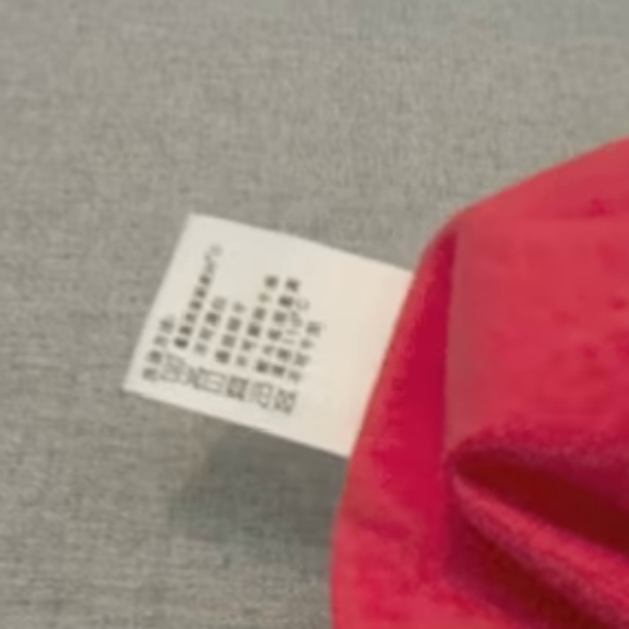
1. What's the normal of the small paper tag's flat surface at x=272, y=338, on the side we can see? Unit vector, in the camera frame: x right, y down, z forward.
x=-0.15, y=-0.44, z=-0.88
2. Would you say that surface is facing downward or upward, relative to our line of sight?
Up
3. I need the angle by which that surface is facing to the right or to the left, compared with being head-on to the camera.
Left by 12°
